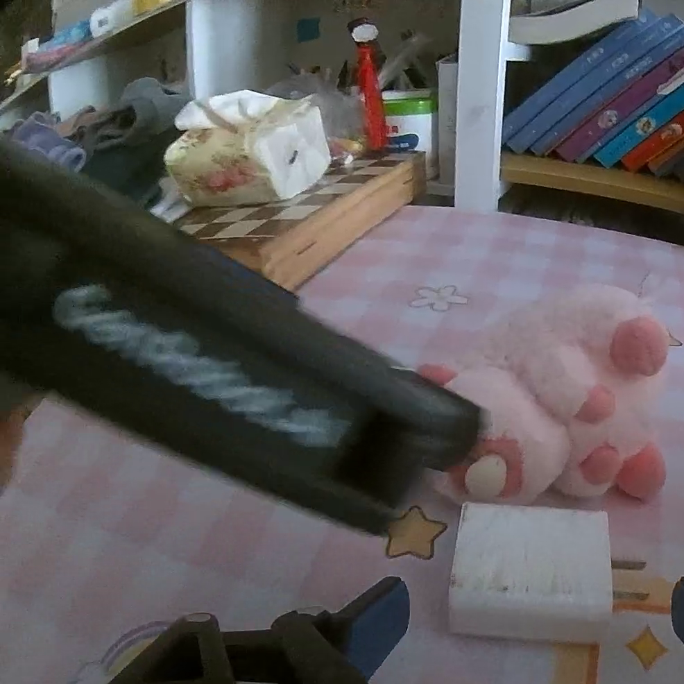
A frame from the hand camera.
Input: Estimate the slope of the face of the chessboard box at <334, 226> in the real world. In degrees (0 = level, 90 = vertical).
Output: 89°.
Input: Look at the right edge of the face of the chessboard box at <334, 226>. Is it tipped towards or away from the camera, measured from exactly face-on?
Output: Away.
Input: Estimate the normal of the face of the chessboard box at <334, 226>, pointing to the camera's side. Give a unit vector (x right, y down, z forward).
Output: (0.87, 0.12, -0.48)
